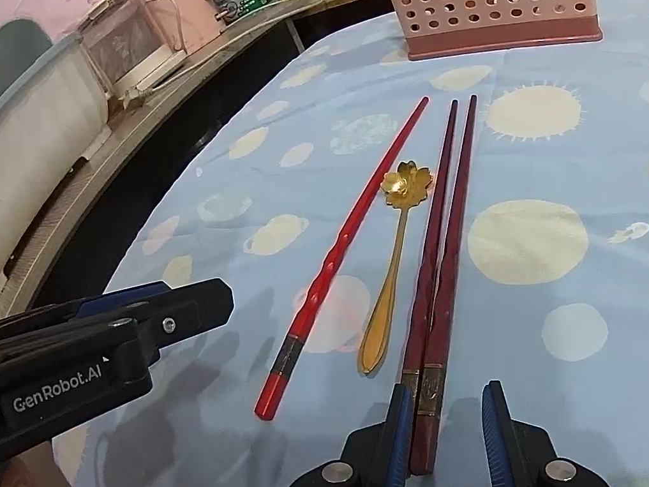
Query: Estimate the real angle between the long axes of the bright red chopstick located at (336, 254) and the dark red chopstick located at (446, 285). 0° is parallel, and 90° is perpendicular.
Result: 9 degrees
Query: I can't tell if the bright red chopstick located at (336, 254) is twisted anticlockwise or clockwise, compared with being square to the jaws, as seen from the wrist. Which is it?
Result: Clockwise
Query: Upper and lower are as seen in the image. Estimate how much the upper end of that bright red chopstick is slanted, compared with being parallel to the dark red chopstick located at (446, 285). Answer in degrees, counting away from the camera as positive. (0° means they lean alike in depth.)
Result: -6
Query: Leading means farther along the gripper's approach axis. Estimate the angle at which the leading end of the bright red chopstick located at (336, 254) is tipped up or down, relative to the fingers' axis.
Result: Up by 45 degrees
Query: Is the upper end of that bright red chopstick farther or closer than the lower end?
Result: Farther
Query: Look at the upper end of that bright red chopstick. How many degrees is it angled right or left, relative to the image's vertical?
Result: Right by 27 degrees
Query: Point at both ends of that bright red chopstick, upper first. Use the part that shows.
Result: (427, 96) and (261, 419)
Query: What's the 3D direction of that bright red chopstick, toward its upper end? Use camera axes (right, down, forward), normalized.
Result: [0.42, -0.76, 0.50]
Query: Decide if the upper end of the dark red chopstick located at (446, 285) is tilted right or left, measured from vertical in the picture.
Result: Right
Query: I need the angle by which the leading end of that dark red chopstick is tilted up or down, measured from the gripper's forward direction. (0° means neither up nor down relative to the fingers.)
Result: Up by 41 degrees
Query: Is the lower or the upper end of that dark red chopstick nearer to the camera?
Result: Lower
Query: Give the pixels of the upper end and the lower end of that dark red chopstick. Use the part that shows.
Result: (474, 95) and (418, 475)
